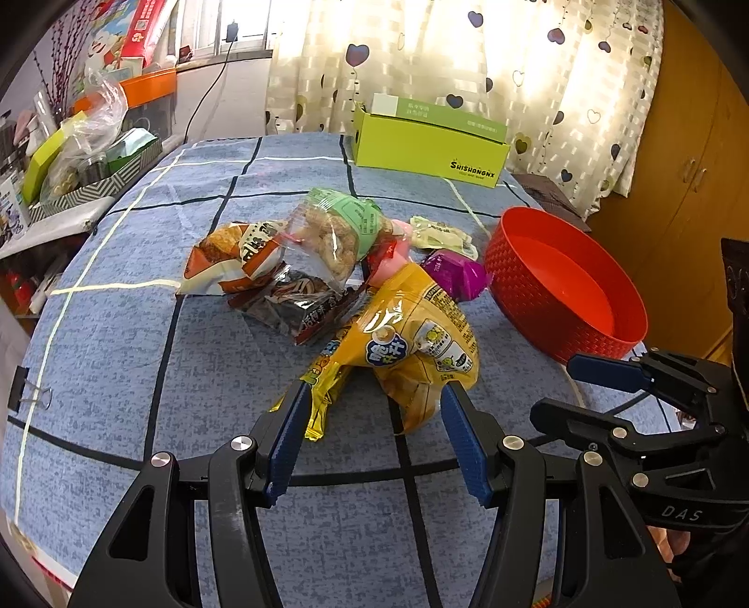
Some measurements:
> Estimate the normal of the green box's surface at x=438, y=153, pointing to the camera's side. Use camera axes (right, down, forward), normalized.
(0.13, 0.74, -0.66)
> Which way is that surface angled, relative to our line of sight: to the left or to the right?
to the right
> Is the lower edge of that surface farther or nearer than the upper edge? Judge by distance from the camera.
farther
